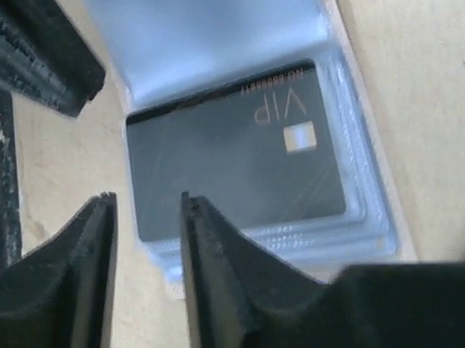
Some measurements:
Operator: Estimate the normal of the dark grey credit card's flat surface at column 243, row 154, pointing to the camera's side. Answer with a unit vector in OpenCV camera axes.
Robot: x=-0.45, y=0.02, z=-0.89
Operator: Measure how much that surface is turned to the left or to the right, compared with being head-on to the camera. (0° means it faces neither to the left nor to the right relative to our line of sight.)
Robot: 26 degrees left
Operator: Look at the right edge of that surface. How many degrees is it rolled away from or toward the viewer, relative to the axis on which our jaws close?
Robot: 36 degrees toward
